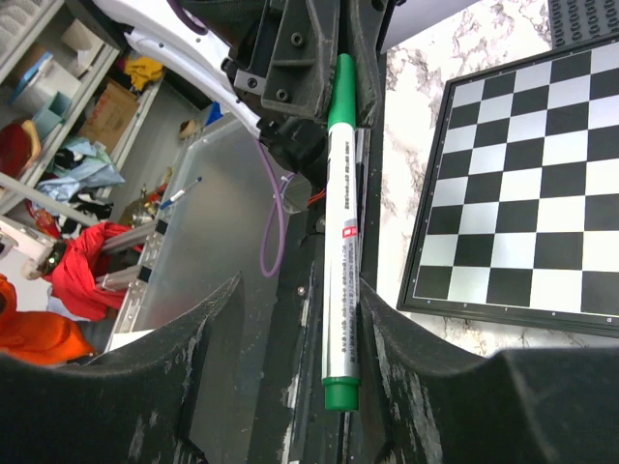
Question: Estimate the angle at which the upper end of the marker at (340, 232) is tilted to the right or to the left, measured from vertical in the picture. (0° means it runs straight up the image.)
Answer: 0°

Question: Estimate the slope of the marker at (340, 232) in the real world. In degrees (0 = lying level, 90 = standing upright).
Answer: 3°

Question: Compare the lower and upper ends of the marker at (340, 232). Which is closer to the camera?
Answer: lower

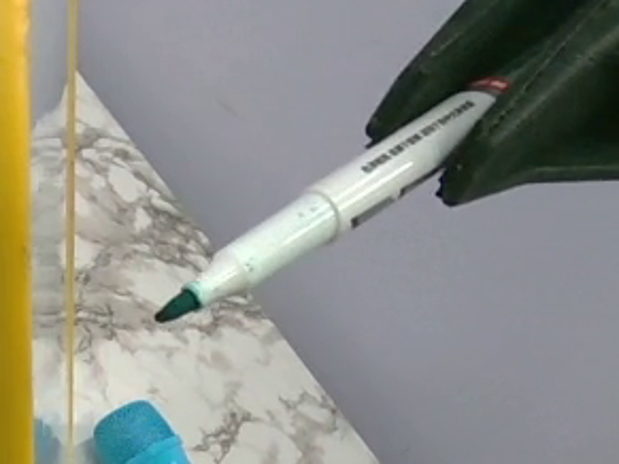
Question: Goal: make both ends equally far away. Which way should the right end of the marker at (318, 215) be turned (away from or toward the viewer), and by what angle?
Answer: turn it toward the viewer by 43°

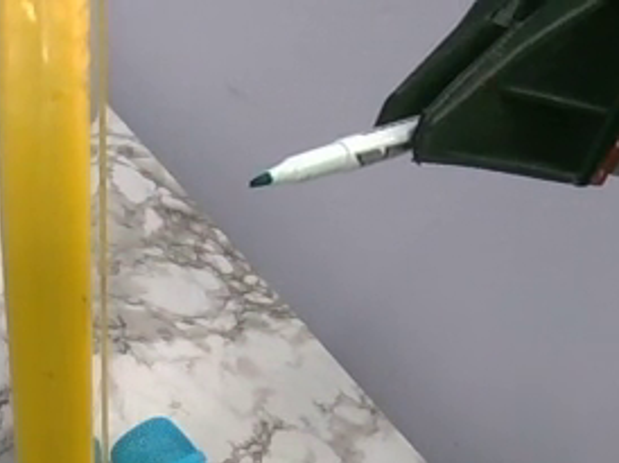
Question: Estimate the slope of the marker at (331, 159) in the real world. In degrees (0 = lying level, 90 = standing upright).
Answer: 28°

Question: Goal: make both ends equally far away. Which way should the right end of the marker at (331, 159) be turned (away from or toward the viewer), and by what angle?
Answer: turn it toward the viewer by 40°

